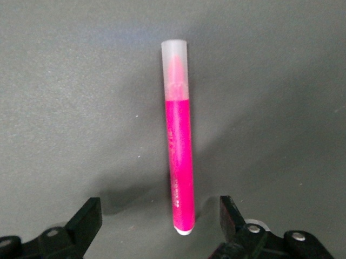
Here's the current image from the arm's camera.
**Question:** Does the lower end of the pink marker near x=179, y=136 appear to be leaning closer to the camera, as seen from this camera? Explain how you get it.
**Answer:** Ends: lower x=184, y=235; upper x=173, y=39
Axis, upper to lower (right, down, forward): (0.06, 0.98, 0.19)
Result: no

